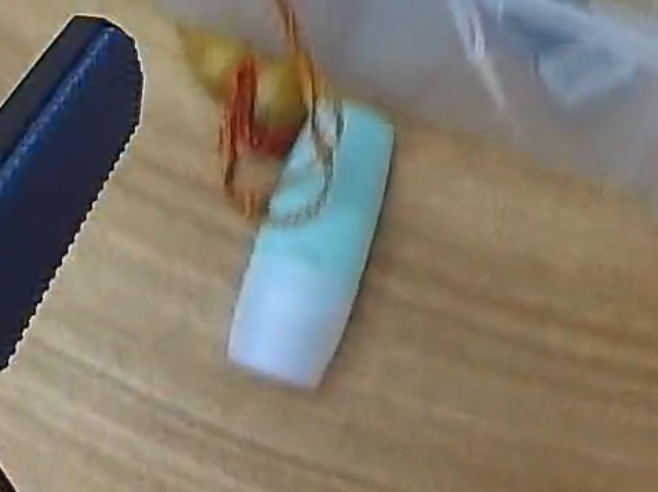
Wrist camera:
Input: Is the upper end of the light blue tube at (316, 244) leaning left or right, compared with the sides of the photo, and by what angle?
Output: 20 degrees right.
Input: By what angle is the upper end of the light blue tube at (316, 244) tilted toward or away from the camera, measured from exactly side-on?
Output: 18 degrees away from the camera.
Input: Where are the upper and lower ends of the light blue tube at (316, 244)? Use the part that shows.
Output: (366, 107) and (267, 380)
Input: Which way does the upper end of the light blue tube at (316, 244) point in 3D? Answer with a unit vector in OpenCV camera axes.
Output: (0.32, -0.90, 0.30)
